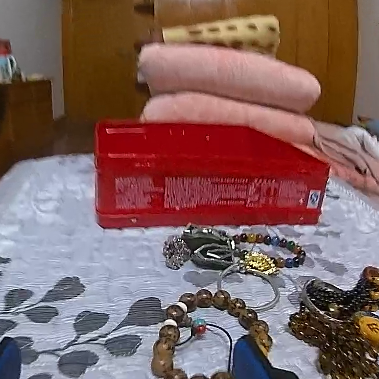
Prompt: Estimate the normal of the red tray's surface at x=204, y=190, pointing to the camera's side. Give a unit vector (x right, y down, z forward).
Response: (0.25, 0.33, -0.91)

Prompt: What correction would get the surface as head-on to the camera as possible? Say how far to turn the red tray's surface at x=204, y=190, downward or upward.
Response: Turn it upward by 21 deg.

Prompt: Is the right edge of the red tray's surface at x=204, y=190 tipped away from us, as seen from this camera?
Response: Yes.

